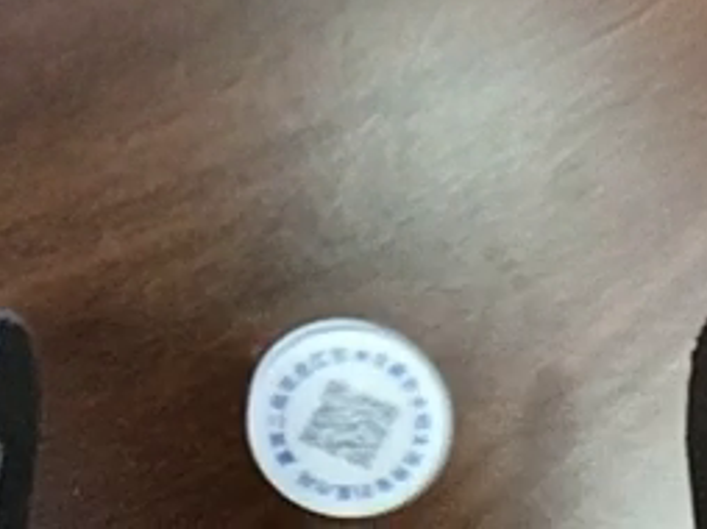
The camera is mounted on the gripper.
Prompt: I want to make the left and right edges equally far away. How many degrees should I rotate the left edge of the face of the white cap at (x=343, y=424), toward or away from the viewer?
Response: Turn it away from the viewer by 1 degree

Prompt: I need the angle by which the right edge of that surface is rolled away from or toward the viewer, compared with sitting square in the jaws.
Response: Away by 2 degrees

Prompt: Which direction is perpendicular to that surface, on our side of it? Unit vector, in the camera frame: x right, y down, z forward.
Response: x=0.03, y=-0.03, z=-1.00

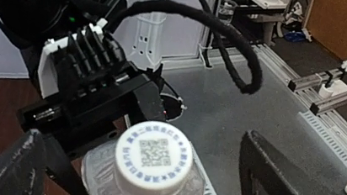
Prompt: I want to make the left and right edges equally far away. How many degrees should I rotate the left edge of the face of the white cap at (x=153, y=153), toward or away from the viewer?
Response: Turn it away from the viewer by 7 degrees

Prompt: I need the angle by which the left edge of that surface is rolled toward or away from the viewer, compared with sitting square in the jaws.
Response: Toward by 5 degrees

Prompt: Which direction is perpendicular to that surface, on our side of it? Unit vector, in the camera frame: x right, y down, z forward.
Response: x=0.17, y=-0.51, z=-0.84

